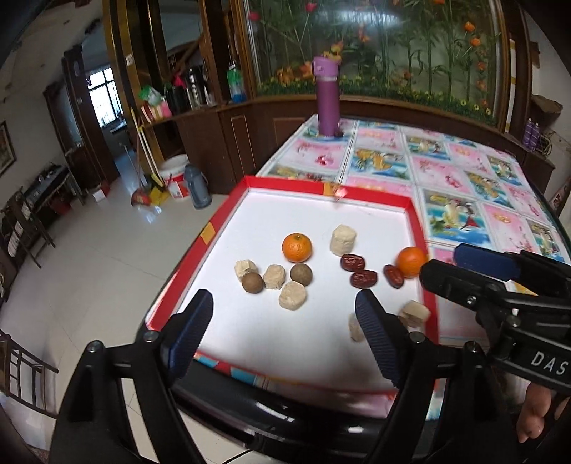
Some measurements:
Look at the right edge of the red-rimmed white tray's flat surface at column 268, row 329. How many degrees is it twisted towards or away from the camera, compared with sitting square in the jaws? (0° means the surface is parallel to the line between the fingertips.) Towards by 5 deg.
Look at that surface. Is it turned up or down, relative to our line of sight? Up.
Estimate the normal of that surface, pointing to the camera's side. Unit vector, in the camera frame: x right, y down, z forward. [-0.06, -0.71, -0.70]
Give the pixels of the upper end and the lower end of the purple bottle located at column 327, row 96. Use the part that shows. column 325, row 56 and column 329, row 136
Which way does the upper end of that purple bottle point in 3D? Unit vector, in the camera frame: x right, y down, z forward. [-0.11, -0.71, -0.70]
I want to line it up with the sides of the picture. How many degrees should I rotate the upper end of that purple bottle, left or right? Turn it right by 3 deg.
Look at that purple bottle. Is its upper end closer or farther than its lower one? Closer.
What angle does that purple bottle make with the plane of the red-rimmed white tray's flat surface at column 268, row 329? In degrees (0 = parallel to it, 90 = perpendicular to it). 88 deg.
